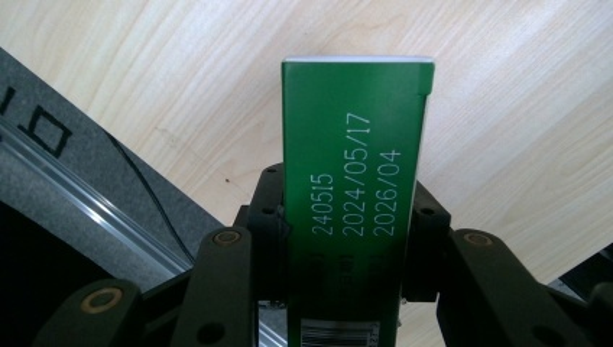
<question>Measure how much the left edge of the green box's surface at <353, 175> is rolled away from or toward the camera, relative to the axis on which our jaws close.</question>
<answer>away from the camera by 3 degrees</answer>
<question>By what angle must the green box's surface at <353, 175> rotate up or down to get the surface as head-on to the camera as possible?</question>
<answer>turn it up by 20 degrees</answer>
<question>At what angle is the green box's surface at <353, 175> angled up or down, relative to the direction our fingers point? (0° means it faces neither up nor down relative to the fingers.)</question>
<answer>down by 2 degrees</answer>
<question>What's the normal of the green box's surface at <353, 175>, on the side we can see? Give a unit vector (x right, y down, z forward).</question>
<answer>(-0.05, 0.33, -0.94)</answer>
